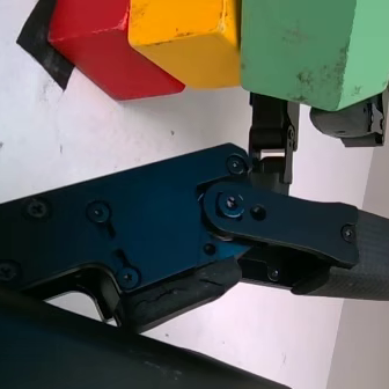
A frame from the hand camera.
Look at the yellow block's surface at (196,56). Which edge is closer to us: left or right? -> the right edge
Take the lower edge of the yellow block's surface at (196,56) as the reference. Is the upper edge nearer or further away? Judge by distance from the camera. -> nearer
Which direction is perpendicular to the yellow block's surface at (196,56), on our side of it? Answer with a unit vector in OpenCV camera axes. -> x=-0.07, y=0.98, z=-0.19
